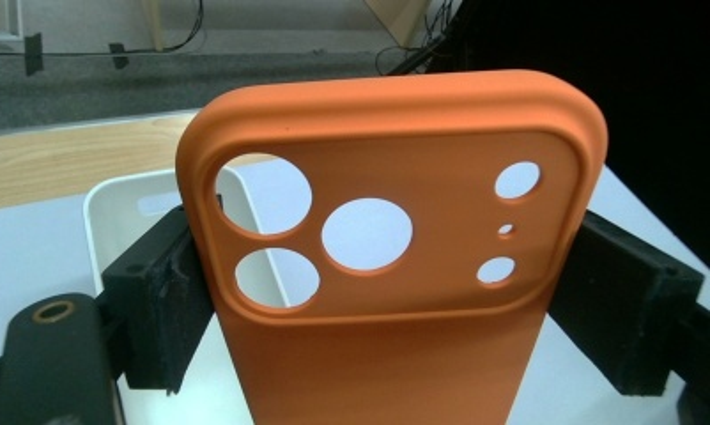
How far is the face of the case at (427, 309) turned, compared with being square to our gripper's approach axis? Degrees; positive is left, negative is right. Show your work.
Normal (right, down, forward): (0.06, 0.48, -0.88)
Fingers: (-0.05, -0.30, 0.95)
Result: -1
